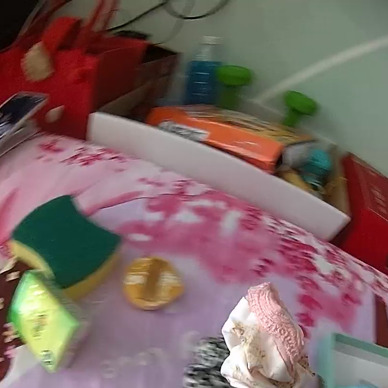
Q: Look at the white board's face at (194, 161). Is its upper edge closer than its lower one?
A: Yes.
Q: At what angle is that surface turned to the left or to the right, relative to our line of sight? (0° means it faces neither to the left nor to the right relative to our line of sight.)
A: 15° to the left.
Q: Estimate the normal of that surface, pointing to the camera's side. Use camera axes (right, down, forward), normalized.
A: (-0.24, 0.37, -0.90)
